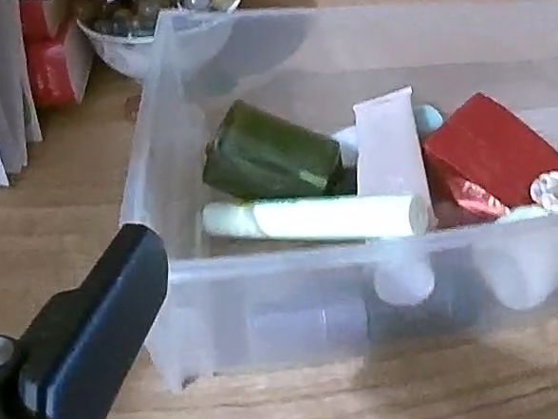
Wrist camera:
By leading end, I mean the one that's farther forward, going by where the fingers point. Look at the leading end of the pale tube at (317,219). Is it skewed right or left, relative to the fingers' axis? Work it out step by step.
Ends: left (202,221); right (431,214)
Axis, right to left (right, down, forward): (-0.76, 0.03, 0.65)
Fingers: (0.15, -0.48, 0.87)
Result: Left
